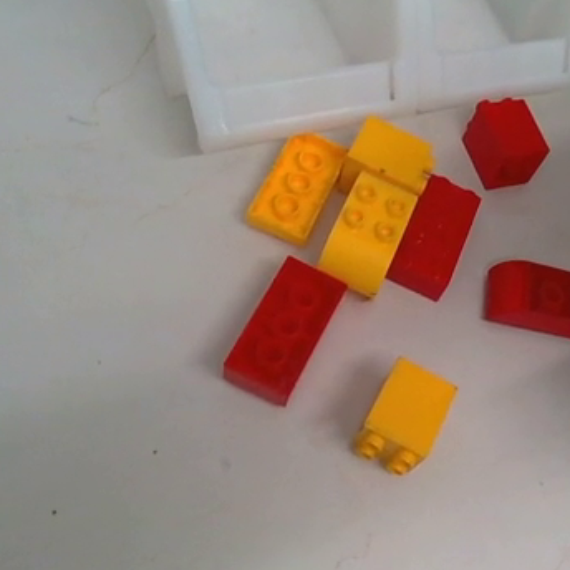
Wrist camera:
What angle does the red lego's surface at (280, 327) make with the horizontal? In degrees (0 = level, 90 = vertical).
4 degrees.
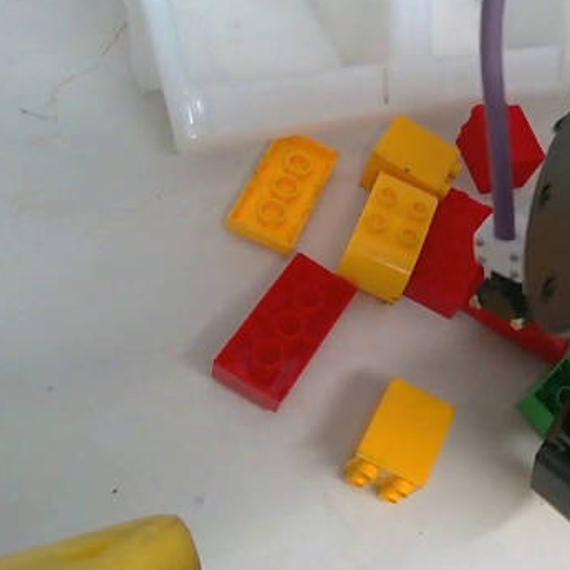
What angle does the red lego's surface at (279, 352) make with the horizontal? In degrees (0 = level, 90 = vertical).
4 degrees.
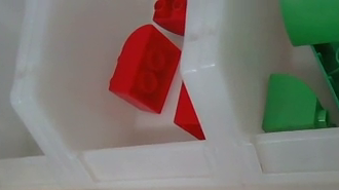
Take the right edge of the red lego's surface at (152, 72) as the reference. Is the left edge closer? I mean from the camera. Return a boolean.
True
